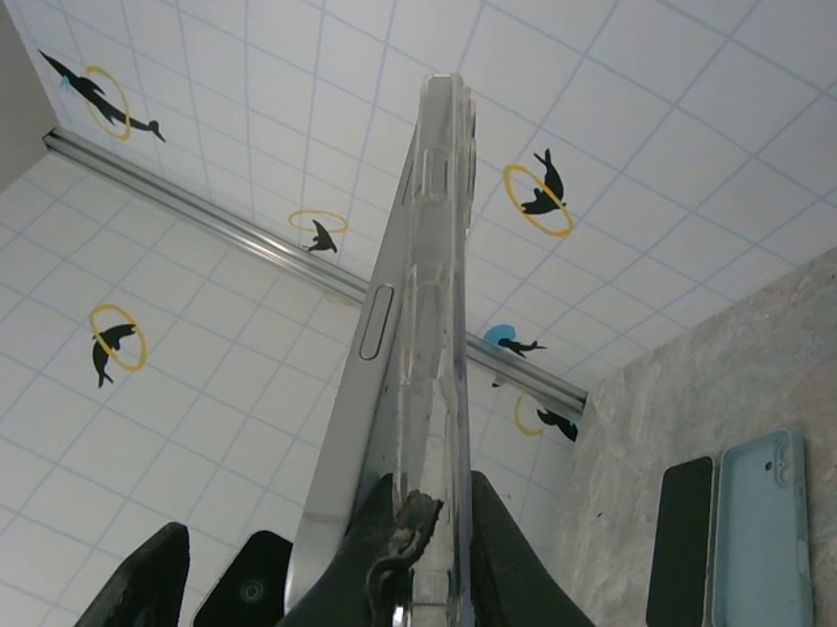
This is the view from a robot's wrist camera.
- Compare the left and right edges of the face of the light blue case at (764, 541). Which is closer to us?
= the right edge
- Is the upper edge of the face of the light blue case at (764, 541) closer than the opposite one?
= no
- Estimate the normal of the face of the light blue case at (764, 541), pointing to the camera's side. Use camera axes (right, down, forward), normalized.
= (-0.90, -0.44, -0.01)
